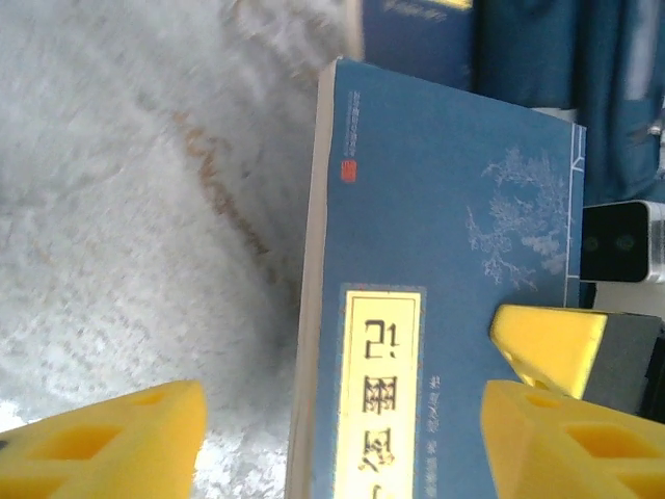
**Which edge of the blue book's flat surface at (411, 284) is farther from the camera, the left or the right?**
Right

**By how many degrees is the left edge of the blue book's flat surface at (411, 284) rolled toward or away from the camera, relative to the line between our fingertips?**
23° toward

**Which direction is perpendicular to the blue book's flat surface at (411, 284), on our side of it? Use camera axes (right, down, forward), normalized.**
(0.37, -0.01, -0.93)

